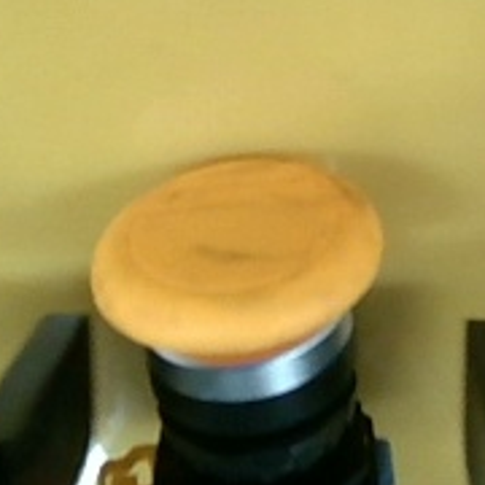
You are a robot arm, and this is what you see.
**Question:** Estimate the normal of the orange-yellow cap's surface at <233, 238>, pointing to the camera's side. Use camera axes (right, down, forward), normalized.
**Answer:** [-0.11, -0.70, -0.70]

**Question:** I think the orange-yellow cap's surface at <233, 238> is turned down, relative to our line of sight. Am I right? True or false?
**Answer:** False.

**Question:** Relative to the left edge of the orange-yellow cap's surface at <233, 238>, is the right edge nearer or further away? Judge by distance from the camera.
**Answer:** Nearer.

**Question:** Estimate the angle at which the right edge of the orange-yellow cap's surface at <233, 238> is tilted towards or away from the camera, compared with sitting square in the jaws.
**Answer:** Towards the camera by 2 degrees.

